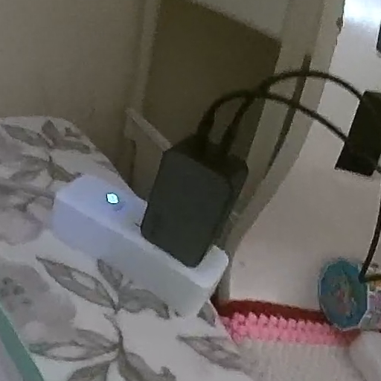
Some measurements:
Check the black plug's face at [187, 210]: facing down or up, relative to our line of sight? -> down
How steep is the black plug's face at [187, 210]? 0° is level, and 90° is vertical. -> 87°
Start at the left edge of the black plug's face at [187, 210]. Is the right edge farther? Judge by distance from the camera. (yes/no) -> no
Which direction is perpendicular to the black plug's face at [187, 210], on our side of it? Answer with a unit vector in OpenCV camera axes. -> [-0.35, 0.37, -0.86]
